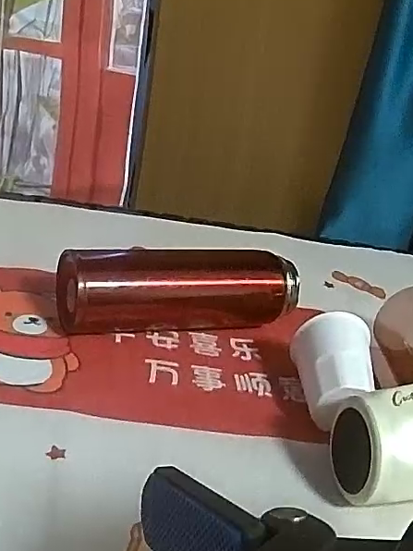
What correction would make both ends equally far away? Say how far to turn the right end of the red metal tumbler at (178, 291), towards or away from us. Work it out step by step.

Ends: right (298, 290); left (56, 291)
Axis, left to right (right, down, forward): [0.89, 0.00, 0.45]
Result: Turn it towards us by 25°

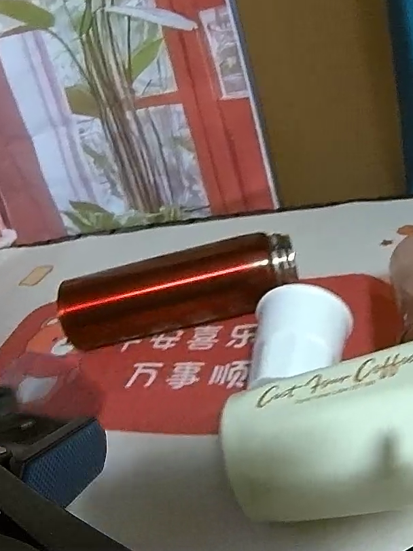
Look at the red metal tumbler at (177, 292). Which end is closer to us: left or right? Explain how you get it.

Ends: right (296, 260); left (59, 325)
Axis, left to right (right, down, forward): [0.95, -0.26, -0.16]
Result: The right end

